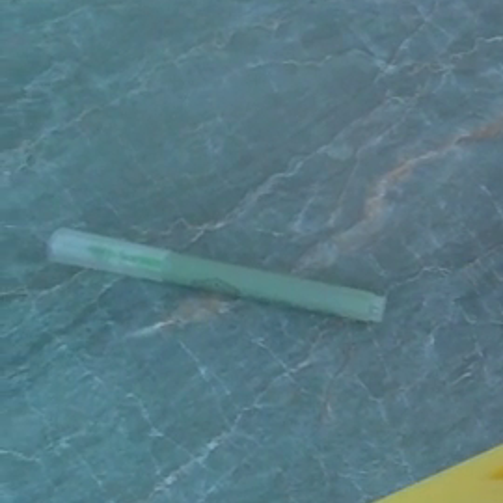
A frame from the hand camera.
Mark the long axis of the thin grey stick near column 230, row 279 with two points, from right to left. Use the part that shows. column 384, row 310 and column 47, row 242
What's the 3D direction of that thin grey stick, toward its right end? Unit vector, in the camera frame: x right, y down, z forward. x=0.95, y=0.23, z=-0.22
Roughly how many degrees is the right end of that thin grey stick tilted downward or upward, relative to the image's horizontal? down by 11 deg
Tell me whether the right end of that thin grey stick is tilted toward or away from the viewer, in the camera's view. toward
